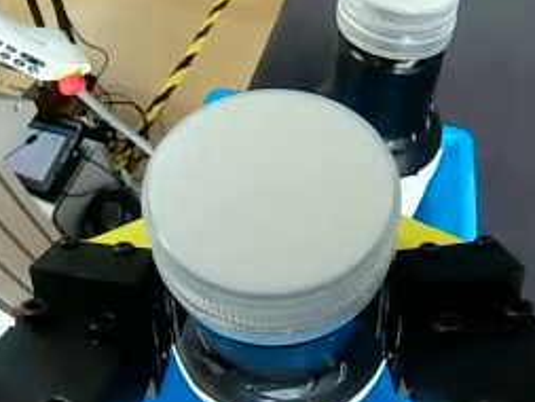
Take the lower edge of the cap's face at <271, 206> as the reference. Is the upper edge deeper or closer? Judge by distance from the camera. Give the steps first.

Normal (right, down, forward): x=-0.06, y=-0.38, z=-0.92
Result: Deeper

